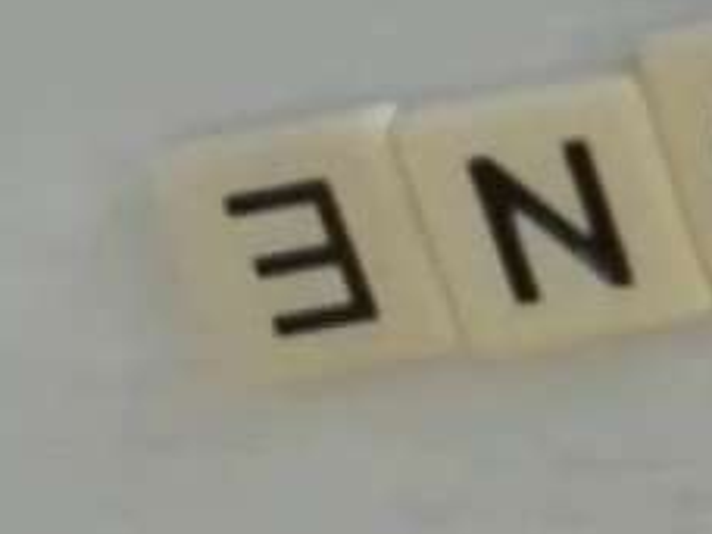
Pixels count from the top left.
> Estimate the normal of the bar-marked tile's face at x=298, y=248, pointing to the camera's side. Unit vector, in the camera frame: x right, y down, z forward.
x=-0.39, y=0.37, z=-0.84
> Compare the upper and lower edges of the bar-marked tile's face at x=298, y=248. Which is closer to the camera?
The upper edge.
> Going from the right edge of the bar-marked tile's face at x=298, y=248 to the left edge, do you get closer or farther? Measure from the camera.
Farther.
